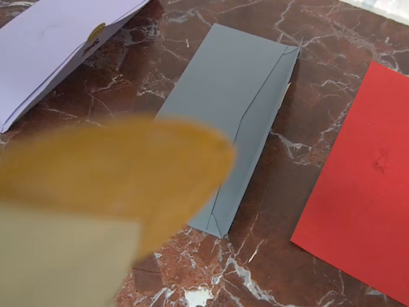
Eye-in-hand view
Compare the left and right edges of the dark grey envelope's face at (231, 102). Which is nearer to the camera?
right
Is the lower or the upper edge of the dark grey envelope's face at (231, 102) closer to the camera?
lower
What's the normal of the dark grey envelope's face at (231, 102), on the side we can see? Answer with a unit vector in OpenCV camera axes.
x=-0.20, y=-0.48, z=-0.86
